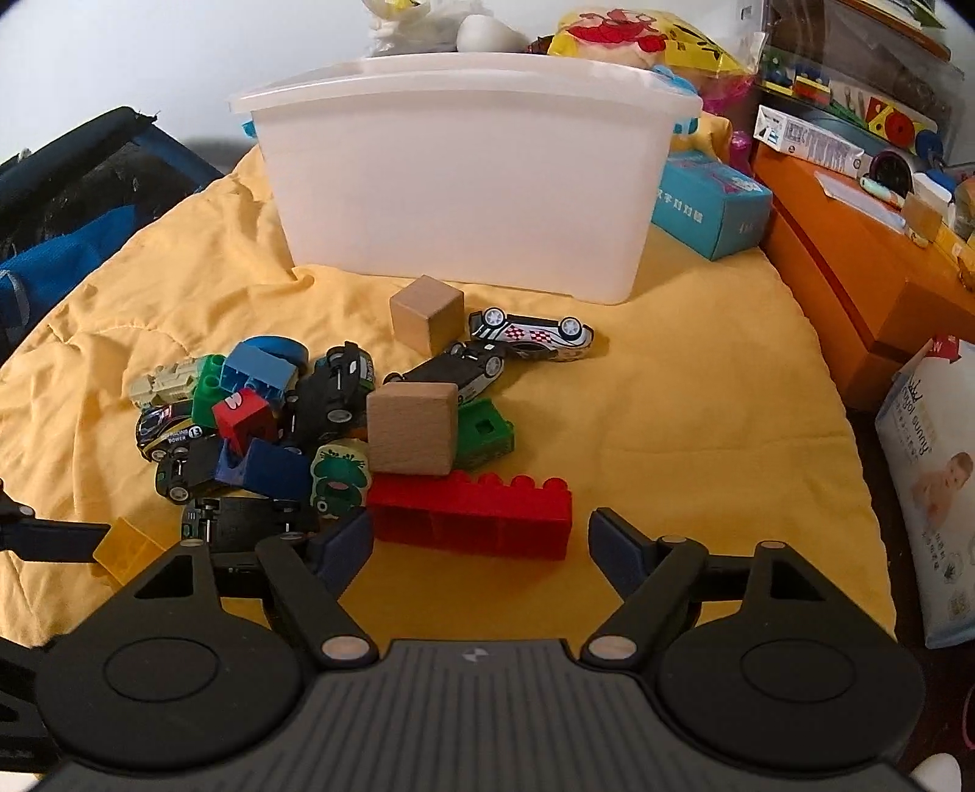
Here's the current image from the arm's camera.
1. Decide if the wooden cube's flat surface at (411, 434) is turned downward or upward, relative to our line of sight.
down
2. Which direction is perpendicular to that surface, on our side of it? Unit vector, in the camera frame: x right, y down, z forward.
x=-0.03, y=0.15, z=-0.99
